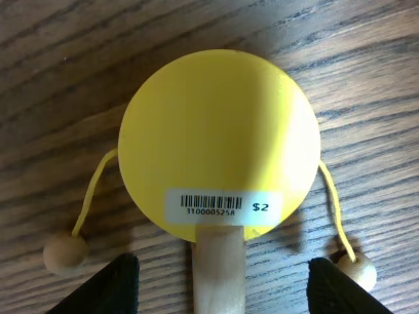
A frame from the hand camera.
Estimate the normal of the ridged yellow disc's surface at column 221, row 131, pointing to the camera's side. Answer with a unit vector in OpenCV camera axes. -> x=-0.03, y=0.29, z=-0.96
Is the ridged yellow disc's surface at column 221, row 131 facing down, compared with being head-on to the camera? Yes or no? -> Yes
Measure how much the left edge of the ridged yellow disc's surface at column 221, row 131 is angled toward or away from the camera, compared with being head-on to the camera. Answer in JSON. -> {"direction": "none", "degrees": 0}
